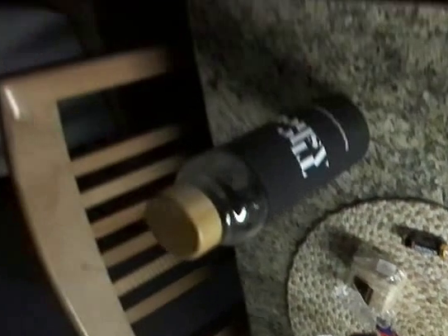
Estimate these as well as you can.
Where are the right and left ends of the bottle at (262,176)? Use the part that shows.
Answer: (360,112) and (159,243)
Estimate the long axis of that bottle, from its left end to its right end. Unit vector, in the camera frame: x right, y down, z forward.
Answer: x=0.68, y=-0.44, z=0.59
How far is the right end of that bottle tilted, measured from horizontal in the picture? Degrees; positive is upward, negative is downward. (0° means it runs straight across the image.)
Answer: 33
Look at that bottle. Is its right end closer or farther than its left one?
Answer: Farther
